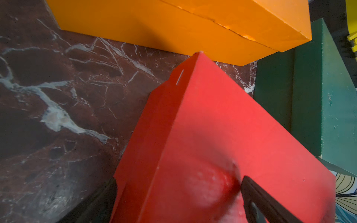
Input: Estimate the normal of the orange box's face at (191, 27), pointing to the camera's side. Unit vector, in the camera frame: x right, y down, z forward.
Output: [0.06, 1.00, -0.01]
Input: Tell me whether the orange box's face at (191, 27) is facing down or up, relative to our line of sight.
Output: down
